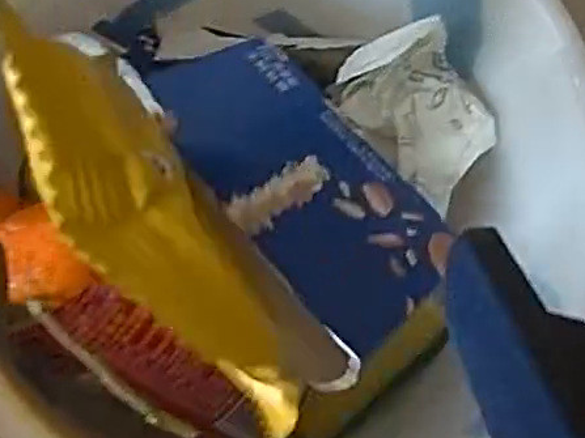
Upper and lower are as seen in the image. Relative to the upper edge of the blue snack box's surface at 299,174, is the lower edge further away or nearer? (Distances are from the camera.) Nearer.
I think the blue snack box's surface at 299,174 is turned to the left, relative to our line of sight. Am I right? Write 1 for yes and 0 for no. 0
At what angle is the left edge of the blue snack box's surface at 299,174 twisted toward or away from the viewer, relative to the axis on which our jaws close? Toward by 18°.
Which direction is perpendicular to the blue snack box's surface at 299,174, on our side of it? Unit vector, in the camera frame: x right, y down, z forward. [0.38, -0.46, -0.80]
